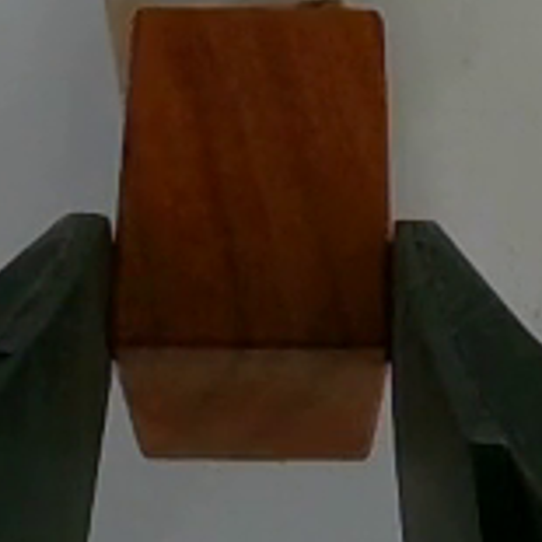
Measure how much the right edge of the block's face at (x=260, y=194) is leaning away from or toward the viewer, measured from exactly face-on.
Away from the viewer by 2°
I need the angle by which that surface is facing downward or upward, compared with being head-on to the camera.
Upward by 23°
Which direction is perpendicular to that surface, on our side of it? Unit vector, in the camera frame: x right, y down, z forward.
(0.03, -0.34, -0.94)
